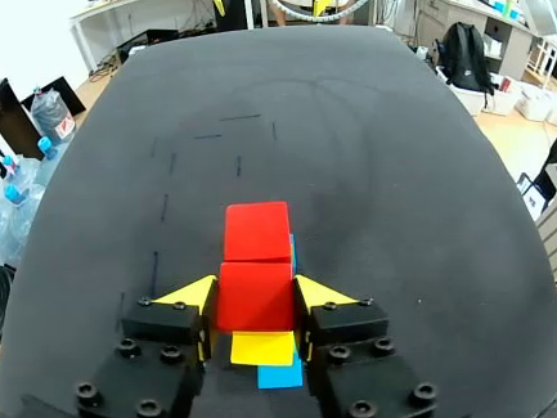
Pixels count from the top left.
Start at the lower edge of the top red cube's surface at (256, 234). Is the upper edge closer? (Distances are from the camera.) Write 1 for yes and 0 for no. 0
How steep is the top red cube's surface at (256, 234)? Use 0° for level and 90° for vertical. 1 degree.
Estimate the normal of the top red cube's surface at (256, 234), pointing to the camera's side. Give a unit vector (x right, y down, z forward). [-0.03, -0.53, -0.84]
